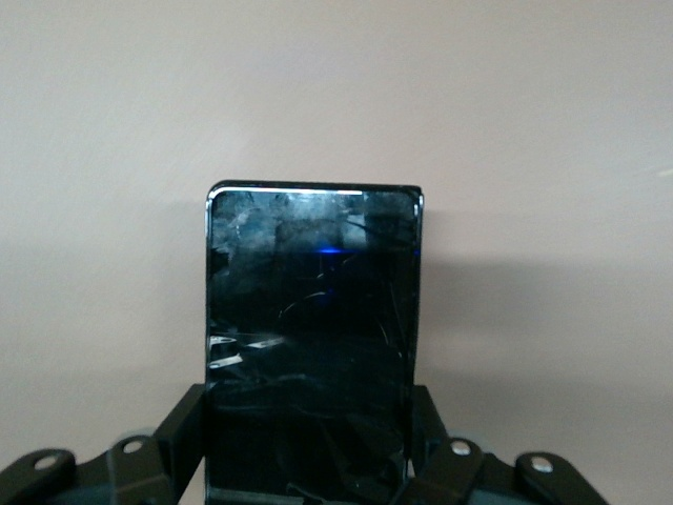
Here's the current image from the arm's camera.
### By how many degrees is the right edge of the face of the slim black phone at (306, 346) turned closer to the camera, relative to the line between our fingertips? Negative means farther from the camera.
3

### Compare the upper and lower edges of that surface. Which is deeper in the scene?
lower

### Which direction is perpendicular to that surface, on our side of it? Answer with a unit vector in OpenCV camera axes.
(-0.04, 0.08, -1.00)

